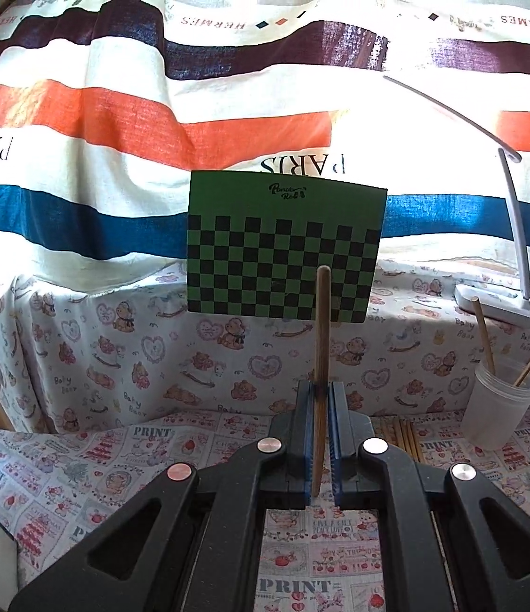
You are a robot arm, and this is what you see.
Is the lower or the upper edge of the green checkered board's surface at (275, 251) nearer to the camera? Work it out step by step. Normal (right, down, forward): [-0.05, 0.38, -0.92]
Result: the upper edge
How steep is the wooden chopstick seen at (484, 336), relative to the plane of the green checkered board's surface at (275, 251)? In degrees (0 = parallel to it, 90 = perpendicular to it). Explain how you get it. Ends: upper (474, 297); lower (492, 375)
Axis, lower to upper (right, down, forward): [-0.57, -0.77, -0.29]
Other normal: [-0.05, 0.38, -0.92]
Result: 0 deg
